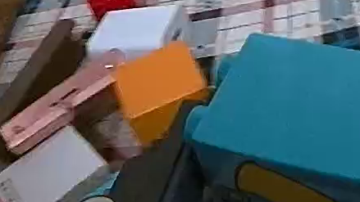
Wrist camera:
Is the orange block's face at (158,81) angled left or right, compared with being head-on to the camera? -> left
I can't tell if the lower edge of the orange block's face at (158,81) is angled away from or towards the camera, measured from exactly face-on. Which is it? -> towards the camera
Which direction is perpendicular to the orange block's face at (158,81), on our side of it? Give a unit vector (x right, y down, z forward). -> [-0.32, -0.66, -0.68]
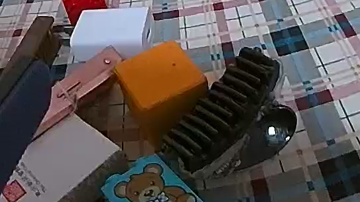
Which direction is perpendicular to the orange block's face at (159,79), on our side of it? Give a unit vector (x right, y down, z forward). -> [-0.15, -0.62, -0.77]
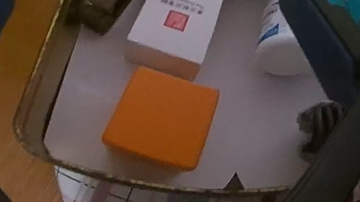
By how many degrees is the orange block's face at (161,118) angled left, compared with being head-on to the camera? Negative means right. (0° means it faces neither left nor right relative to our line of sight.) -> -4
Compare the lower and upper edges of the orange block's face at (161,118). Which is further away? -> the upper edge
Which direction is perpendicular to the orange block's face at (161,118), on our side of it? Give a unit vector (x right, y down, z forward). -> [0.11, -0.27, -0.96]
